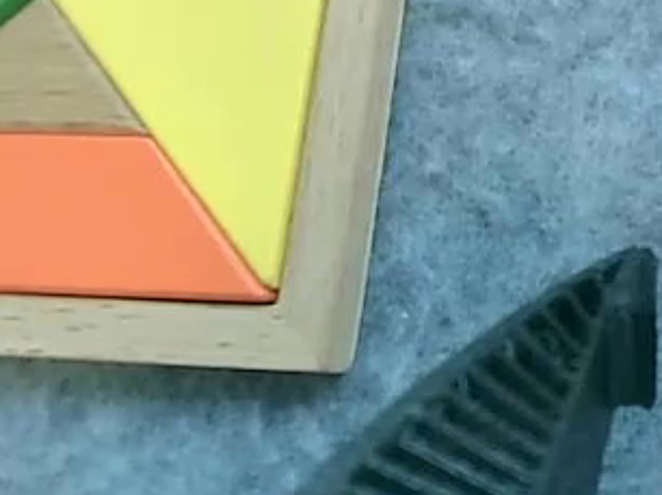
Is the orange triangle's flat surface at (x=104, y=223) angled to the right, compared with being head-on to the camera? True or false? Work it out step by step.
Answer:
Normal (right, down, forward): [-0.44, -0.13, -0.89]
Result: False
